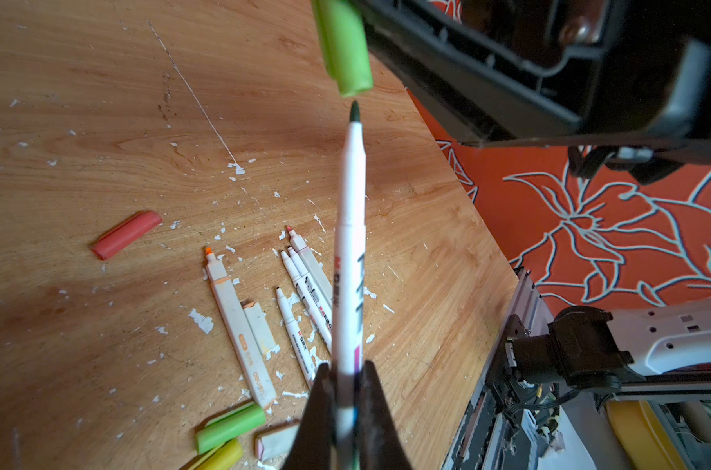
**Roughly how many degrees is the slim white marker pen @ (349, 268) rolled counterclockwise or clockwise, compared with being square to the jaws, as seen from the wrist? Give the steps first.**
Ends: upper (353, 100); lower (346, 469)
Axis, lower to upper (right, down, forward): x=0.02, y=-1.00, z=-0.02
Fingers: x=-0.06, y=-0.48, z=0.88
Result: CW by 2 deg.

